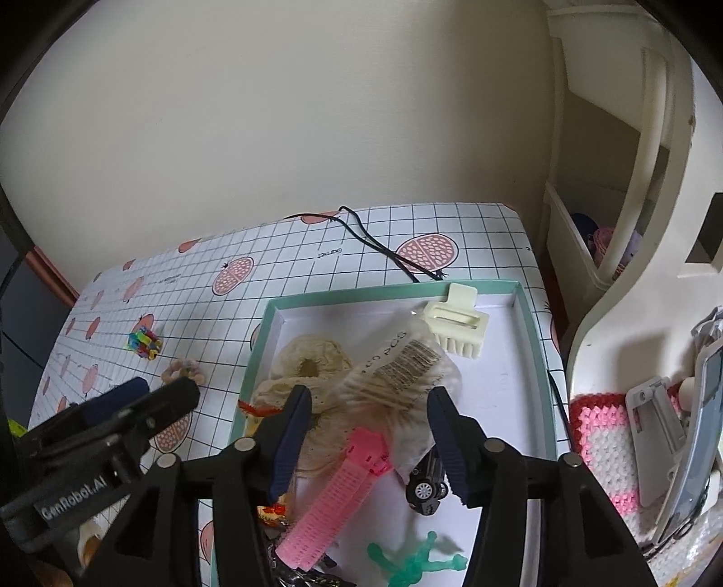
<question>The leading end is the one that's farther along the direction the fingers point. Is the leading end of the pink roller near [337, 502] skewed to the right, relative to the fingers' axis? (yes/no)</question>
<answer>Yes</answer>
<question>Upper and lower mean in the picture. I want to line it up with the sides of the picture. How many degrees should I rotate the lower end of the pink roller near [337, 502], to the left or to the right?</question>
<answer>Turn it 37° to the right</answer>
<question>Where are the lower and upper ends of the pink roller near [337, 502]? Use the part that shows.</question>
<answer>[287, 565] and [383, 435]</answer>
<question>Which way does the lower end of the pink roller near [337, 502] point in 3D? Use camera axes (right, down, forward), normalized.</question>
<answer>[-0.55, 0.67, -0.50]</answer>
